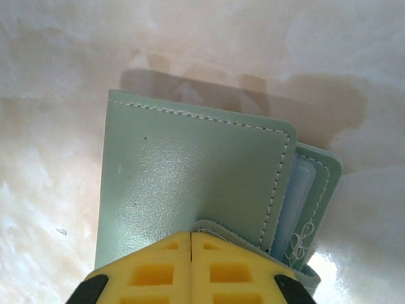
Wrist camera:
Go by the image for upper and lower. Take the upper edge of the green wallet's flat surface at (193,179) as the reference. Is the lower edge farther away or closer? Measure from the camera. farther away
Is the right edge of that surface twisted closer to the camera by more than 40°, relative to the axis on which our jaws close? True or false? false
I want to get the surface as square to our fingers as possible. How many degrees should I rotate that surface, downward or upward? turn it down by 16°
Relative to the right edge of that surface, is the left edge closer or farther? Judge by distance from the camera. farther
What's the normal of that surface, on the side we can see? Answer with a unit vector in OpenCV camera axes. [-0.27, 0.19, -0.94]
